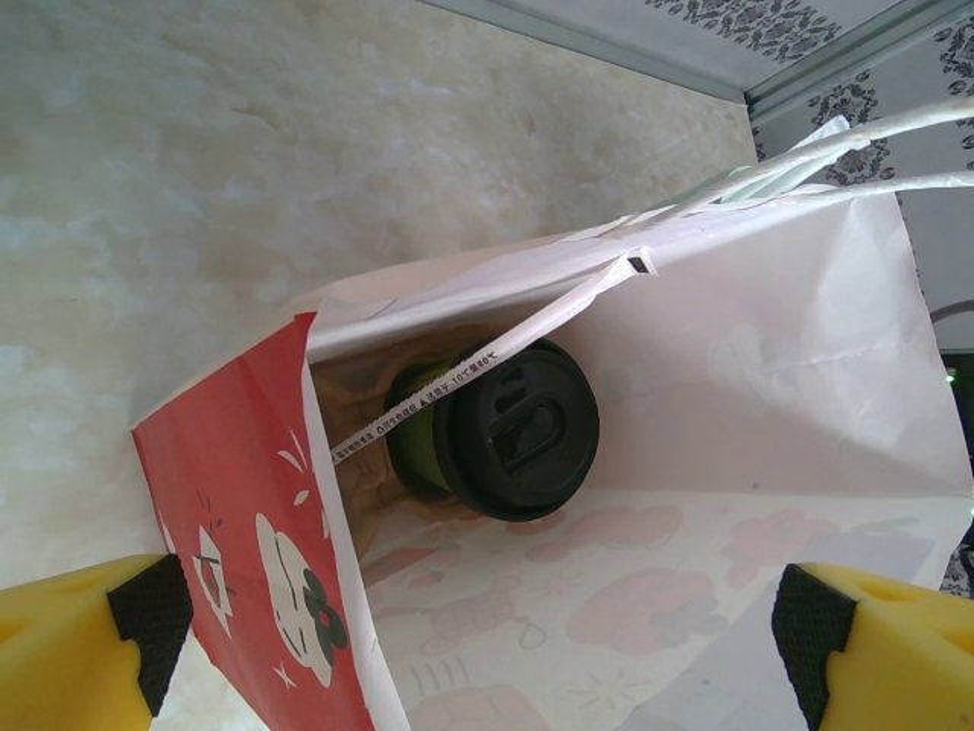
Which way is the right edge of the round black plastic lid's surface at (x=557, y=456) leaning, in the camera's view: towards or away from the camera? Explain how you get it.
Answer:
Normal (right, down, forward): x=0.53, y=-0.09, z=-0.84
Result: away
